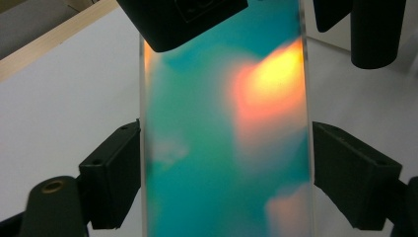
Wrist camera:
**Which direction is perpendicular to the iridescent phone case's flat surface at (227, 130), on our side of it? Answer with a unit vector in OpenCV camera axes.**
x=0.05, y=-0.04, z=-1.00

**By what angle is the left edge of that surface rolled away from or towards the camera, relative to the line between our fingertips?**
Towards by 3 deg.

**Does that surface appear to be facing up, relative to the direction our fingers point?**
Yes.

